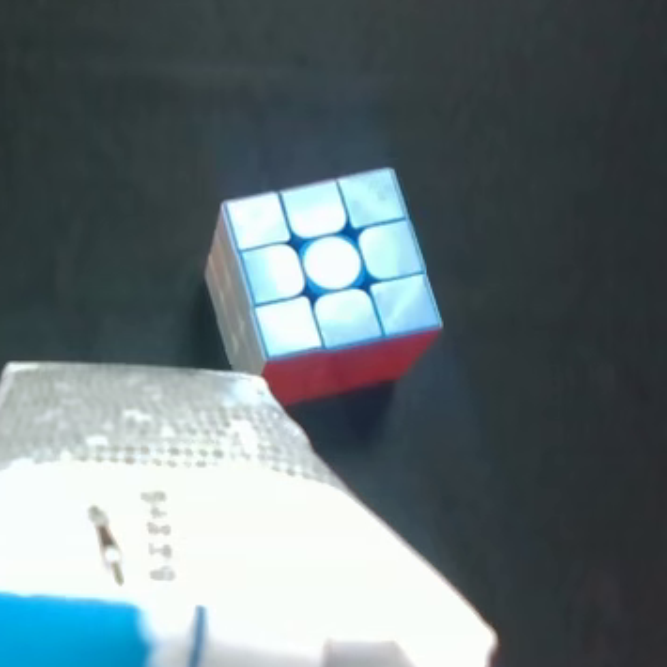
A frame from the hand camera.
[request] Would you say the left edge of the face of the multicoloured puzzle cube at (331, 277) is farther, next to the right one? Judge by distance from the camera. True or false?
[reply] False.
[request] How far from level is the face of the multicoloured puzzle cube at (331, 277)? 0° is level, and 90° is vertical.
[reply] 4°.
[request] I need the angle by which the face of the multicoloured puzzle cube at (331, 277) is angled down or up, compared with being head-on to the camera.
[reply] Up by 21°.
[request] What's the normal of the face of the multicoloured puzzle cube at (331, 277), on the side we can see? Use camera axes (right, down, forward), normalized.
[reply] (0.18, -0.31, -0.93)
